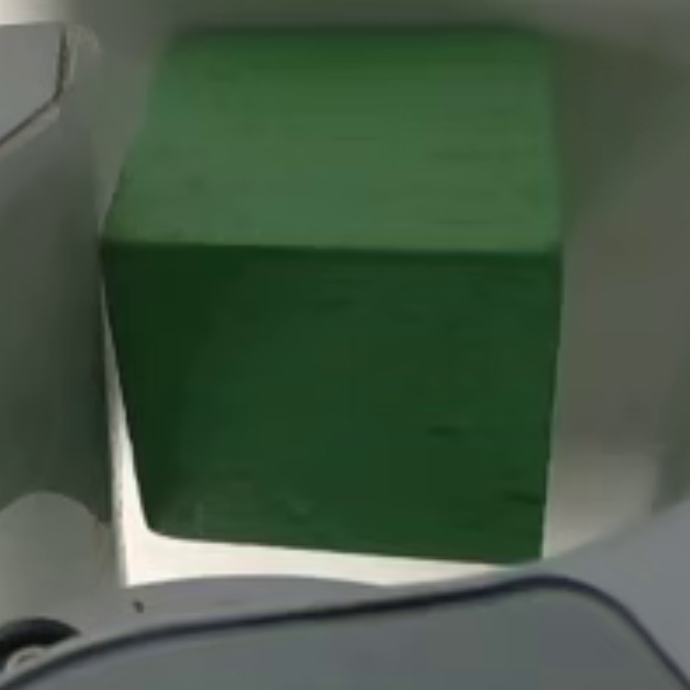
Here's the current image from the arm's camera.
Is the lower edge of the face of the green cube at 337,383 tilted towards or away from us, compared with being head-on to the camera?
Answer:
away
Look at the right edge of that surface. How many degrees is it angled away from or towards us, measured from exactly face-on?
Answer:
towards by 3 degrees
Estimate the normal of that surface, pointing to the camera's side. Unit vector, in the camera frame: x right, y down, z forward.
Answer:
(-0.04, 0.60, -0.80)
